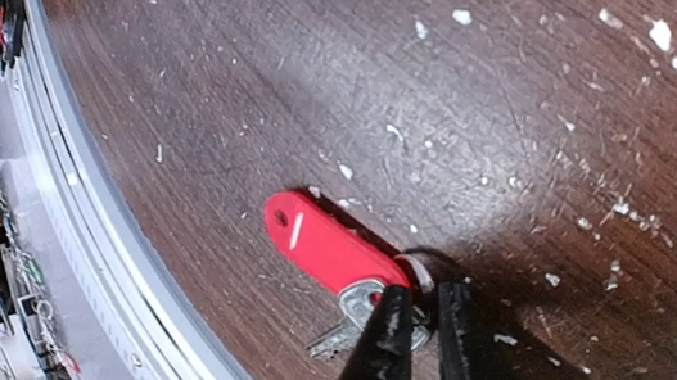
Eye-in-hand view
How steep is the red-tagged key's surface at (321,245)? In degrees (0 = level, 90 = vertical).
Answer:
4°
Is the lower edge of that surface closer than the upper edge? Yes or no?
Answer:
No
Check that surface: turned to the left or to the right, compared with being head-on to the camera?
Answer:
Left
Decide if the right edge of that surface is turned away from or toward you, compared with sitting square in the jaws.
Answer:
Toward
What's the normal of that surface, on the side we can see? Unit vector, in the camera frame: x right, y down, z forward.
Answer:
(-0.62, 0.33, -0.71)
